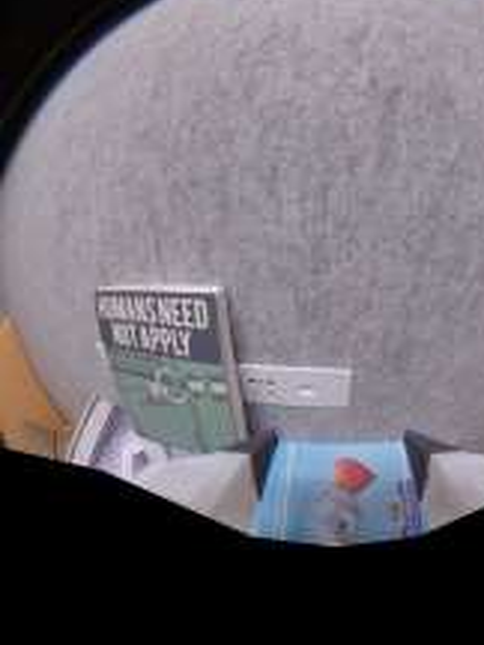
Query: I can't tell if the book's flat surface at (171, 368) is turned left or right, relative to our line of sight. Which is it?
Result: left
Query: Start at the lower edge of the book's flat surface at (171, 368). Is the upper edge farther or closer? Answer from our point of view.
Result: closer
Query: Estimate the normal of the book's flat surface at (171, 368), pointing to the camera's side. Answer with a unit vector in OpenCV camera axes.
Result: [-0.35, 0.31, -0.89]
